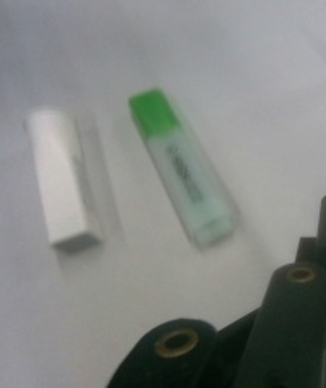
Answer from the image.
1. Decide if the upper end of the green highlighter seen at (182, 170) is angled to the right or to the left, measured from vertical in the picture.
left
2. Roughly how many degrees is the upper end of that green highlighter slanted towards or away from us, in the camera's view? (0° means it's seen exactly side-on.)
39° away
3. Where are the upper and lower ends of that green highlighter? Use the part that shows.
(140, 93) and (219, 238)
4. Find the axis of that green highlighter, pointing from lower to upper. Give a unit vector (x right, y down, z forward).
[-0.34, -0.75, 0.57]
